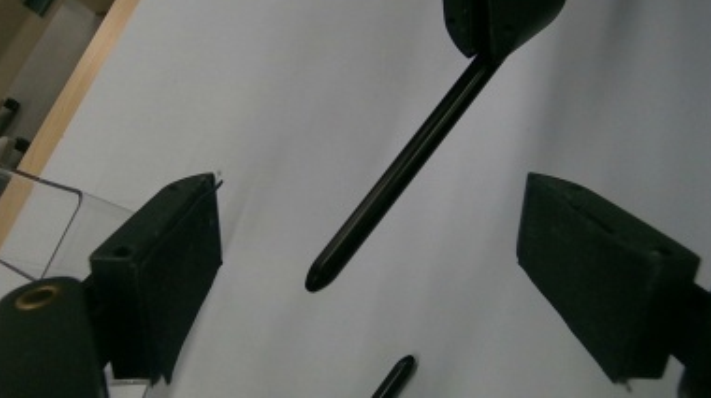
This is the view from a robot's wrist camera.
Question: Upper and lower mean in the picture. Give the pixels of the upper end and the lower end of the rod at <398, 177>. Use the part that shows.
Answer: <492, 57> and <309, 290>

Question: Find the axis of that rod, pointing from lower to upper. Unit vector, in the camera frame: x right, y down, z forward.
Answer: [0.62, -0.77, 0.17]

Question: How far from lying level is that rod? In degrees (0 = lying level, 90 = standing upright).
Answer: 6 degrees

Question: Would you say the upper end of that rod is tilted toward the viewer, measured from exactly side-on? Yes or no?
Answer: no

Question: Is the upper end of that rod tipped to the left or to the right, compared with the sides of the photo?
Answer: right

